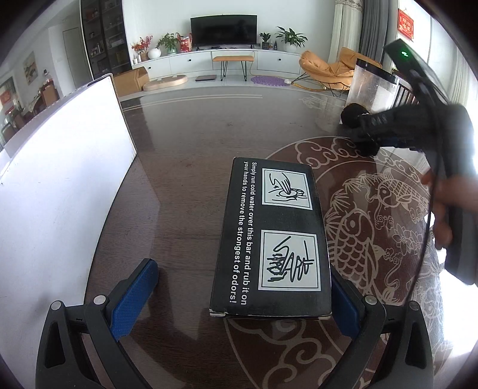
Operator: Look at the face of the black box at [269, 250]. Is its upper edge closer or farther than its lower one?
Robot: farther
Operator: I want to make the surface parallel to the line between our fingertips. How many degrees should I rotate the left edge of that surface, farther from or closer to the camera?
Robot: turn it 1° closer to the camera
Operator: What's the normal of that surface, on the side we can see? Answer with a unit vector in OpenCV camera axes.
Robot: [0.02, -0.66, -0.75]
